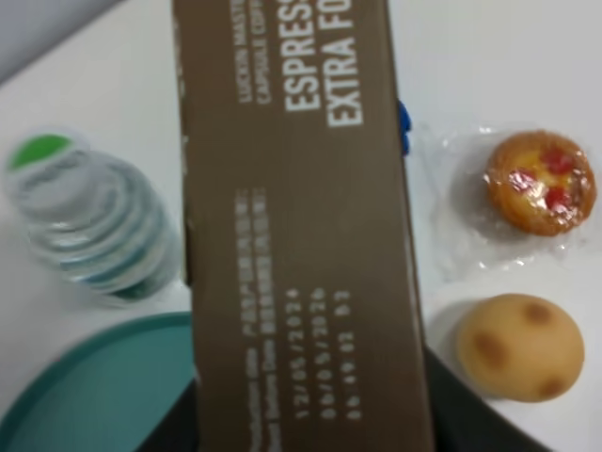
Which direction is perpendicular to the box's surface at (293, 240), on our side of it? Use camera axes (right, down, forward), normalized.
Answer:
[-0.03, -0.08, -1.00]
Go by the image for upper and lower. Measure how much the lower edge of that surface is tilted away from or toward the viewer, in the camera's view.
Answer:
3 degrees toward the viewer.
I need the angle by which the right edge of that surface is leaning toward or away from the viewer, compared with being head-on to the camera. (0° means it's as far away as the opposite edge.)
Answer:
2 degrees toward the viewer.
